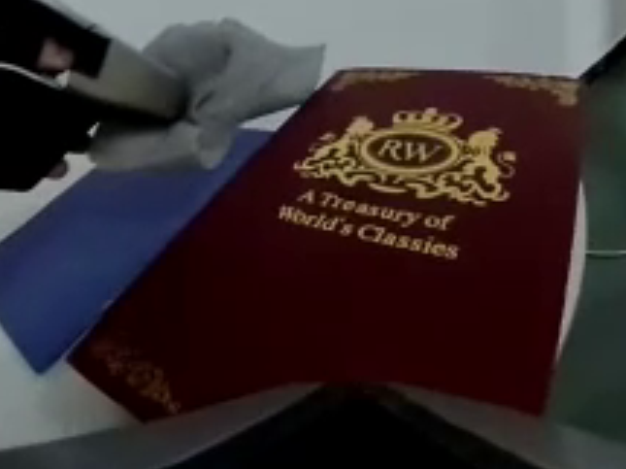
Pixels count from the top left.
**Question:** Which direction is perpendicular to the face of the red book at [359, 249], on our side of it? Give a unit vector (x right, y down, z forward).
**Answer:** (-0.25, -0.67, -0.70)

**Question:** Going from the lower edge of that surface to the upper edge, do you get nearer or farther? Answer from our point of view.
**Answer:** Farther

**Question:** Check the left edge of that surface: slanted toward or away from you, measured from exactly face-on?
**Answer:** Away

